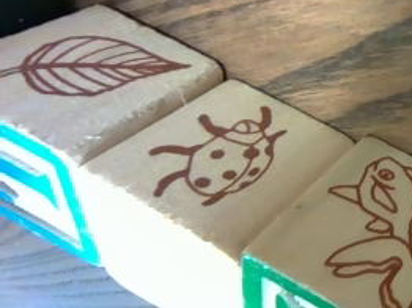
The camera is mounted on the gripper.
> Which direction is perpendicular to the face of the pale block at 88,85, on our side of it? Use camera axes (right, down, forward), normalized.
(-0.18, -0.66, -0.73)
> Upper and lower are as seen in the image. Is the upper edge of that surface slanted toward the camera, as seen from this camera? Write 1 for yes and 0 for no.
0
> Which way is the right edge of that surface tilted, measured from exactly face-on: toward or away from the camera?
Toward the camera.
